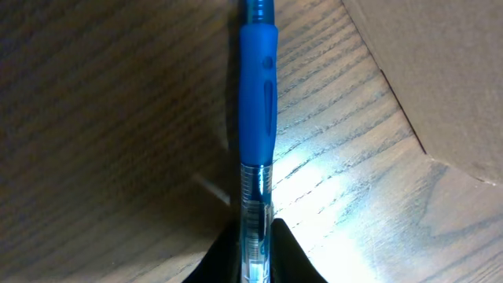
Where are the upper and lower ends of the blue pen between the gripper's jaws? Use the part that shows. (259, 0) and (254, 282)
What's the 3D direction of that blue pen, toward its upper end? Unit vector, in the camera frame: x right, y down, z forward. [0.01, -0.97, -0.23]
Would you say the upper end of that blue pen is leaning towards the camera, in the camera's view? yes
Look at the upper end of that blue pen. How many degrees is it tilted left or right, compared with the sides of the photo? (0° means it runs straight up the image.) 1 degree right
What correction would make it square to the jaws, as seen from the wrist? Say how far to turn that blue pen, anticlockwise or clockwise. 0 degrees
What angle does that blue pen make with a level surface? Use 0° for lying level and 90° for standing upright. 3 degrees
